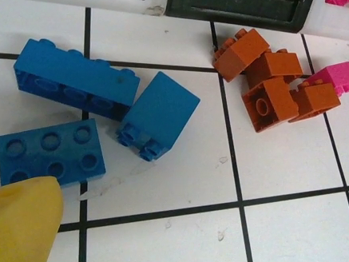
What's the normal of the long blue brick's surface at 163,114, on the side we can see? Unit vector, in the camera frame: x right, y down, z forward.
[0.32, -0.27, -0.91]
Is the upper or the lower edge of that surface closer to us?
the lower edge
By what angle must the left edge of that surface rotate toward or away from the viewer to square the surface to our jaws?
turn it away from the viewer by 25 degrees
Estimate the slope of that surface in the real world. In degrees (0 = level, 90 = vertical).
1 degree
